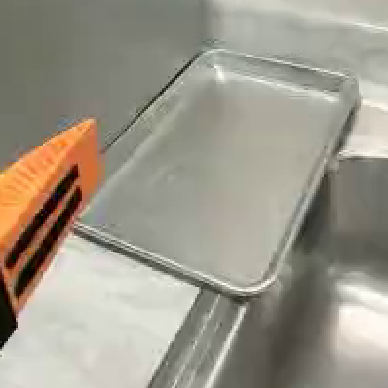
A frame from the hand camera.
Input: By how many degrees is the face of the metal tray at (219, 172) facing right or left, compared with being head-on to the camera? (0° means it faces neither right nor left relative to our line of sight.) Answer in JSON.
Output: {"direction": "left", "degrees": 8}
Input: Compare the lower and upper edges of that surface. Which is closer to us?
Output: the lower edge
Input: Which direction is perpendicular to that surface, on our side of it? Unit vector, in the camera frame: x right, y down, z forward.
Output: (-0.13, -0.65, -0.74)
